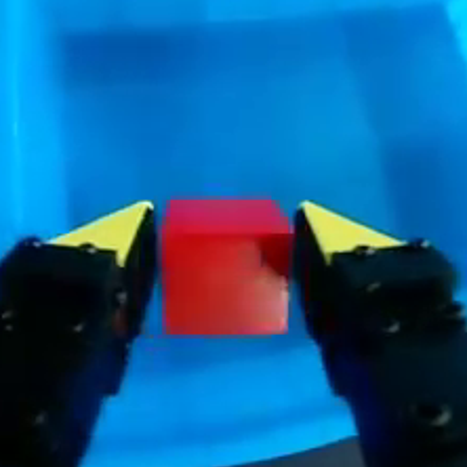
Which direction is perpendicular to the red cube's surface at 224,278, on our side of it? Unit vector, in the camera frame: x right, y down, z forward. x=0.11, y=0.27, z=-0.96
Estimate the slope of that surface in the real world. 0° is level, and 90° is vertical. 17 degrees
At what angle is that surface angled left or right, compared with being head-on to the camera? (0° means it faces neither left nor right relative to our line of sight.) Right by 6 degrees
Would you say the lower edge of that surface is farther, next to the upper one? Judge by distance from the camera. Yes
